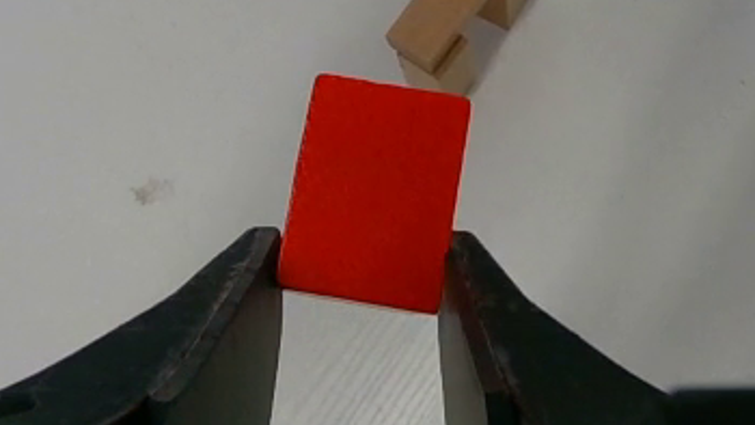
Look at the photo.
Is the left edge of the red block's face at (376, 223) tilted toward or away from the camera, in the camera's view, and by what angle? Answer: 1° away
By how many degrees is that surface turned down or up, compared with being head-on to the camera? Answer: 4° up
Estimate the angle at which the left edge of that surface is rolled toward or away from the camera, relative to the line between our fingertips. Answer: 0°
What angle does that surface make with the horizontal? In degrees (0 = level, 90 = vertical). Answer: 12°
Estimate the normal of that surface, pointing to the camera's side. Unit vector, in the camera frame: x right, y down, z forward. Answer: (-0.01, -0.08, -1.00)
